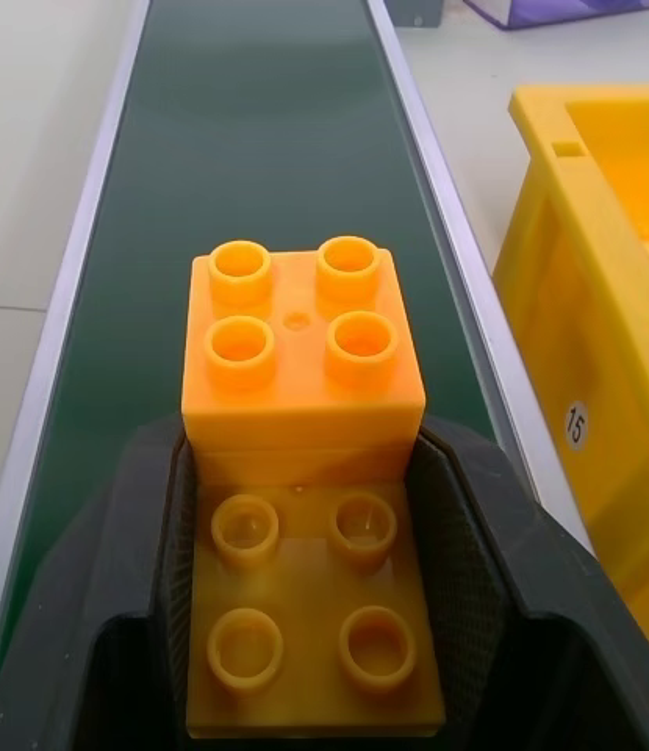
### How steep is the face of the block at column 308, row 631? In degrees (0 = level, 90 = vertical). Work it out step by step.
Normal (right, down, forward): x=0.03, y=-0.61, z=-0.79
Up: x=-0.02, y=-0.67, z=-0.74
Result: 5°

